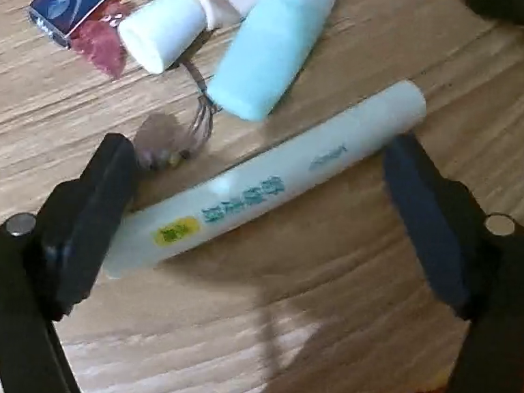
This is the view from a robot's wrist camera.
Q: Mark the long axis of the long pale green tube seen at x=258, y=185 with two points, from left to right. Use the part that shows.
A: x=89, y=264 and x=420, y=89
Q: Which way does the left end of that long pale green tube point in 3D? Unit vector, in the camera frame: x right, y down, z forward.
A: x=-0.86, y=0.48, z=-0.15
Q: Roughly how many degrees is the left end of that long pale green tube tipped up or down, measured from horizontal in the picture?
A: down by 28°
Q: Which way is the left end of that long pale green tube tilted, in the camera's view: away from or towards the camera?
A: towards the camera
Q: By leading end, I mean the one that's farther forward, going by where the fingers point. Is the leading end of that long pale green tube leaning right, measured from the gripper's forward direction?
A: yes
